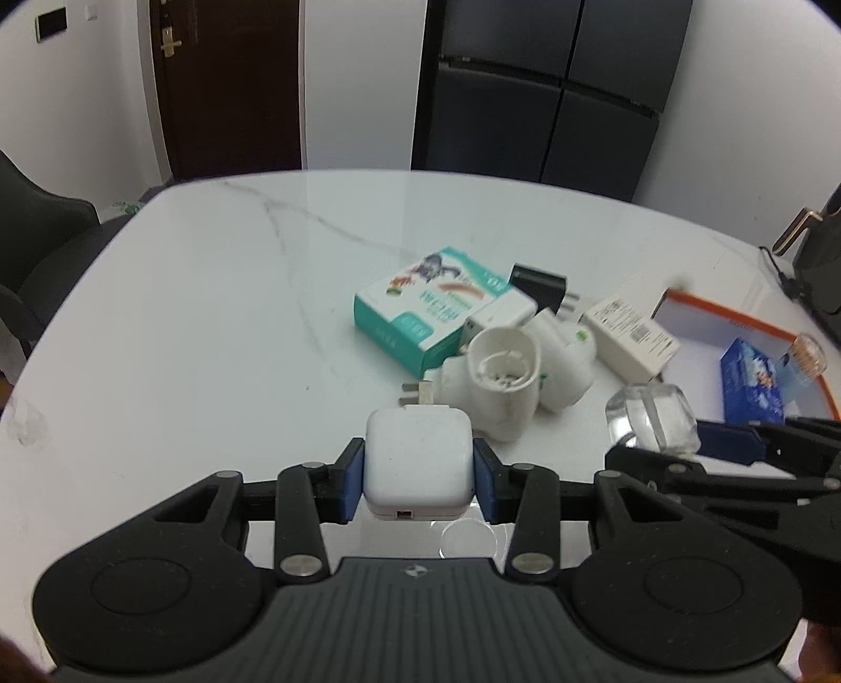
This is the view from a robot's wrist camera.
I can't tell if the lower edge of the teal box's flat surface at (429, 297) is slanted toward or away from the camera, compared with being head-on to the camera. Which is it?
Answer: toward the camera
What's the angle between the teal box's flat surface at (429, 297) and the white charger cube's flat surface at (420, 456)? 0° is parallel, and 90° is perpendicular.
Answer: 8°
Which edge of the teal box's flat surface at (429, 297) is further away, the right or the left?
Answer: the right edge
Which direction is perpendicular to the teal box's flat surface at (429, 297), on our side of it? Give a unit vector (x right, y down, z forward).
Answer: [0.09, -0.68, -0.73]
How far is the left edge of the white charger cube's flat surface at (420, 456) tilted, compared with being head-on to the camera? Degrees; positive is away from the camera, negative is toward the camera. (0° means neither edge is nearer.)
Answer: 1
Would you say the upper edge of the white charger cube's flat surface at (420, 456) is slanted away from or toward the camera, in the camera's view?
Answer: away from the camera
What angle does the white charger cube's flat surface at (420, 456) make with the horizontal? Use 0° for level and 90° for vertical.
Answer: 9°
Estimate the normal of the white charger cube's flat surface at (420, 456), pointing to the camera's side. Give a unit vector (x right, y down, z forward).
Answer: [-0.01, -0.60, -0.80]
